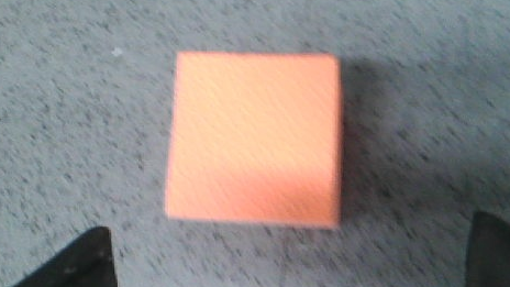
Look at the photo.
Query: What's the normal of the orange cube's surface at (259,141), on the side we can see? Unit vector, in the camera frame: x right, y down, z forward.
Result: (-0.17, -0.17, -0.97)
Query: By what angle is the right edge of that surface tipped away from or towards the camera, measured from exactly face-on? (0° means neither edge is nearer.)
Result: 9 degrees towards
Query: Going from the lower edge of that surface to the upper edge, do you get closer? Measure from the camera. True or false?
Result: false
